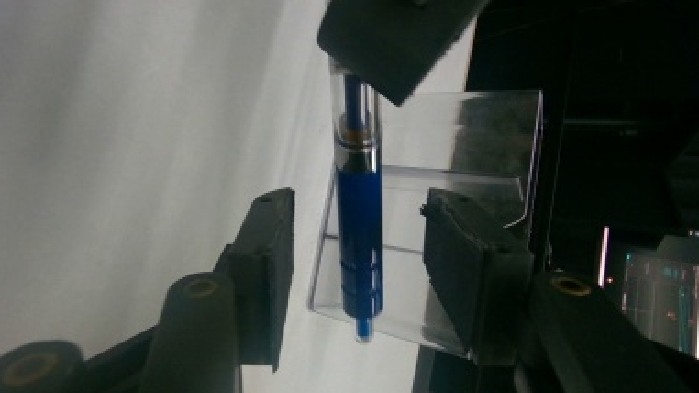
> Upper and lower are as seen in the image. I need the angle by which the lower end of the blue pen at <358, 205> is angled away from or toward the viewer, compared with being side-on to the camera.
away from the viewer by 21 degrees
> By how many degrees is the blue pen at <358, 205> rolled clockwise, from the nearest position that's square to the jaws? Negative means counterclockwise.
-4
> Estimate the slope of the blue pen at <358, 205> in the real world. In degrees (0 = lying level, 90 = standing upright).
0 degrees
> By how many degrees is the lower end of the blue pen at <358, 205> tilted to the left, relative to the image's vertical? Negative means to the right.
-3
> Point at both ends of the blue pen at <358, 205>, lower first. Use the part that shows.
<364, 342> and <351, 71>
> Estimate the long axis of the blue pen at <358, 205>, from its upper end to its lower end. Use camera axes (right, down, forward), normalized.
[0.05, 0.95, 0.29]
